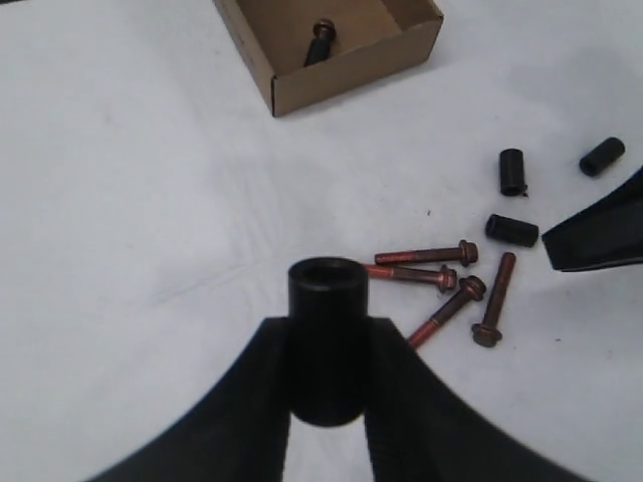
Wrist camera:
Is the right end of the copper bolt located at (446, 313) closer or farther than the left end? Farther.
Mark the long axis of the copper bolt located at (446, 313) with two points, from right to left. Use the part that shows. (481, 280) and (411, 345)
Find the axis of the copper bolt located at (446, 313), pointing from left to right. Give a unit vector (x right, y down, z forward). [0.75, -0.60, 0.26]
